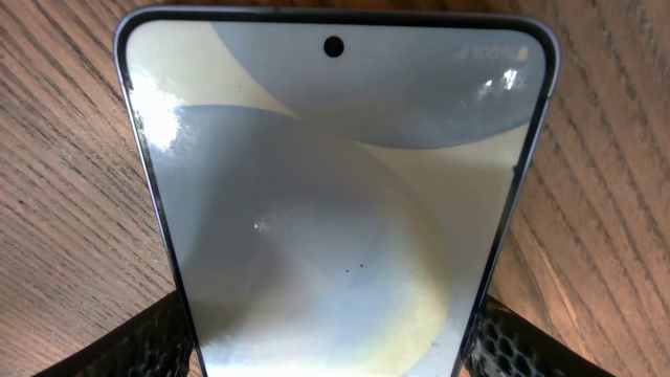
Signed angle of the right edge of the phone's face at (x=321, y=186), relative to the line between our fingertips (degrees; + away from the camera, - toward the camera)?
-2

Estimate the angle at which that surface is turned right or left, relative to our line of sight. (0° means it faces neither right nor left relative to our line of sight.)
5 deg left

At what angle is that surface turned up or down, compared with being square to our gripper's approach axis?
1 deg down

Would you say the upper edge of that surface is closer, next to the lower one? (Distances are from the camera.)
Yes

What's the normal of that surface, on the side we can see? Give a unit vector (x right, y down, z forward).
x=-0.04, y=0.46, z=-0.89

